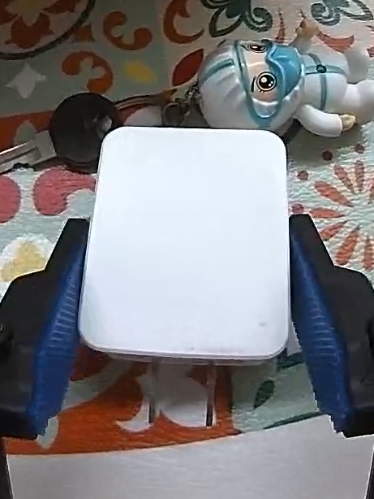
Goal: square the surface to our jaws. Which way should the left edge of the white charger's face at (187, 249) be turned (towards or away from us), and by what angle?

Turn it 2° towards us.

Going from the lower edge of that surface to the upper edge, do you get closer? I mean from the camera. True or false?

False.

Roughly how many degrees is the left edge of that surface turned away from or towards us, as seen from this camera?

2° away.

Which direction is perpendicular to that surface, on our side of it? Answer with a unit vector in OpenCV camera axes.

[-0.03, -0.27, -0.96]

